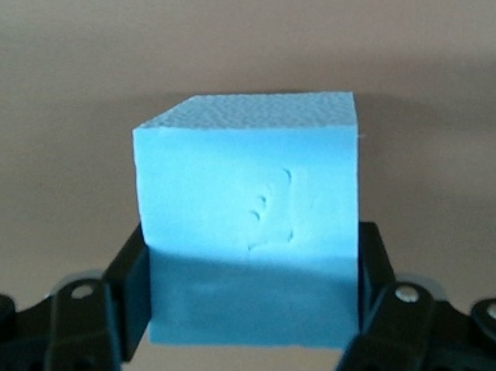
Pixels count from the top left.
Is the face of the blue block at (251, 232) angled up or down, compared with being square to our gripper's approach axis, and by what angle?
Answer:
0°
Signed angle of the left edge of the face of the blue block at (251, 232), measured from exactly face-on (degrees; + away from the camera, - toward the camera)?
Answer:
9
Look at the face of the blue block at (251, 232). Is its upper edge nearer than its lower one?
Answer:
yes
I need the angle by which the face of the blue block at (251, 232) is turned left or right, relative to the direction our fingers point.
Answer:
left by 4°
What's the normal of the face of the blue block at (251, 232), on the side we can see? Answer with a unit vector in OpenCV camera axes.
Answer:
x=-0.15, y=0.35, z=-0.93
